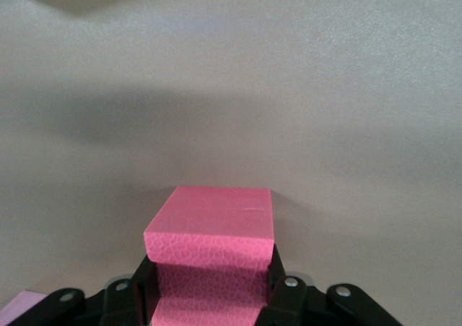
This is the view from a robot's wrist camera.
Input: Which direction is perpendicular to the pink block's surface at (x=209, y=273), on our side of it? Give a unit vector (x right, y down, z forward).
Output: [-0.07, 0.29, -0.96]
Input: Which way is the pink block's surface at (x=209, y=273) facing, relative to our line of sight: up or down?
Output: down
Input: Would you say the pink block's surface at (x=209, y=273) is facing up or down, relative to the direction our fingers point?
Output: down
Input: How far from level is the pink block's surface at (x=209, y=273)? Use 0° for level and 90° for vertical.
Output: 1 deg
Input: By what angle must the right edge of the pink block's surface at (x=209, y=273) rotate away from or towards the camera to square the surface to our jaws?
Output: turn it 4 deg away from the camera
